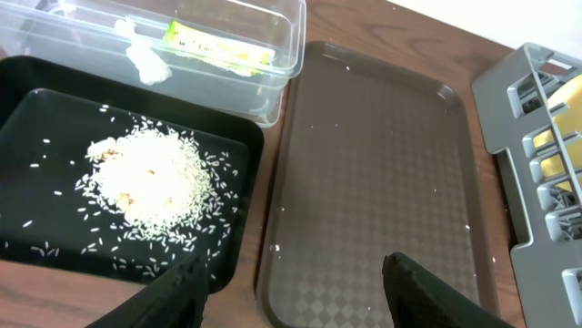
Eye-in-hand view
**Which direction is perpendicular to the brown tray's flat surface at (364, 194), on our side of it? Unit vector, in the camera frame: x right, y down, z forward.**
[0.27, -0.39, -0.88]

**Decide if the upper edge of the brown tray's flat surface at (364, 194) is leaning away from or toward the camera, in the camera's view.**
Away from the camera

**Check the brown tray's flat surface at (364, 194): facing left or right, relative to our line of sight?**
Right

